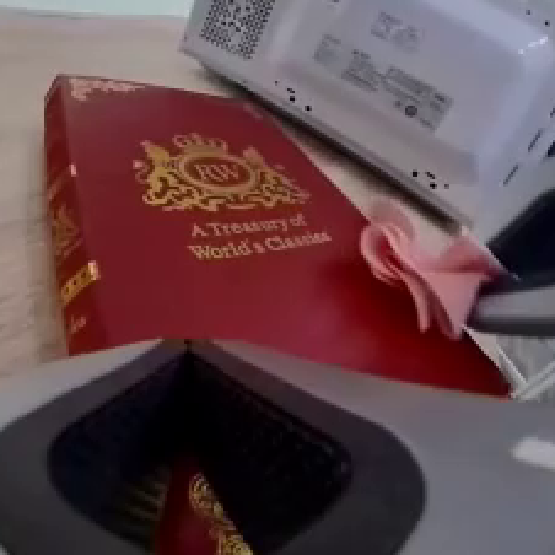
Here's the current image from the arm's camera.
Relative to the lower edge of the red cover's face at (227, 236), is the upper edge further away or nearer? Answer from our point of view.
further away

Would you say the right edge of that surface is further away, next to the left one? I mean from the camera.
yes

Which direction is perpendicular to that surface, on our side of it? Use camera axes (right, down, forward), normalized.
[0.46, -0.60, -0.66]

